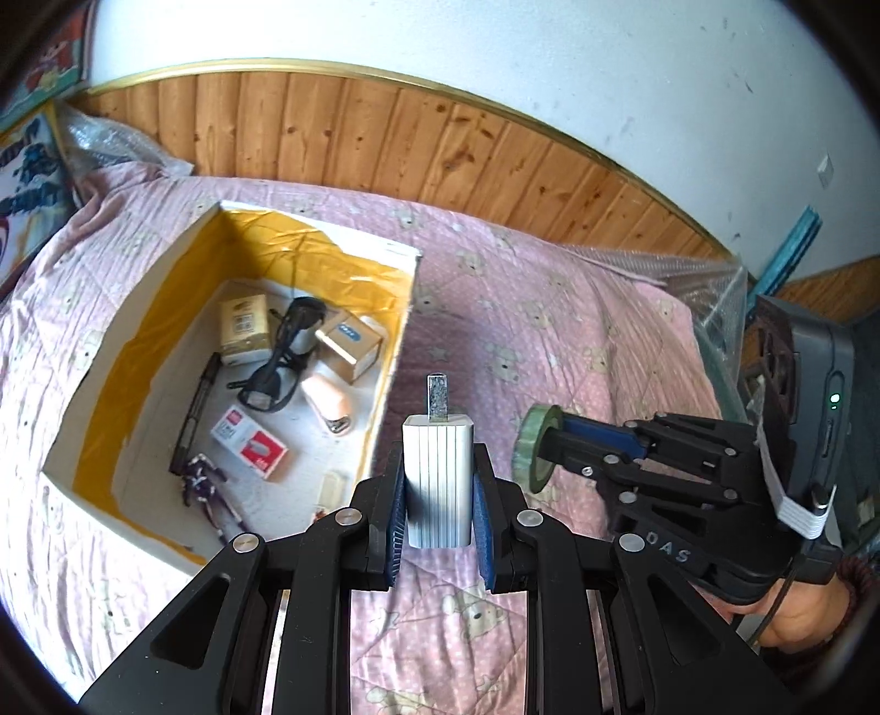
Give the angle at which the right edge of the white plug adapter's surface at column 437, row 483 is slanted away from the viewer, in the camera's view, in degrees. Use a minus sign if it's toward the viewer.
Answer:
-3
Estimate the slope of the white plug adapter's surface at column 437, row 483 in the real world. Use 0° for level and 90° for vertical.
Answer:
42 deg
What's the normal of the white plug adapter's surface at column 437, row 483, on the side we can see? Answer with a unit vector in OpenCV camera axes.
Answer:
(-0.04, 0.03, -1.00)
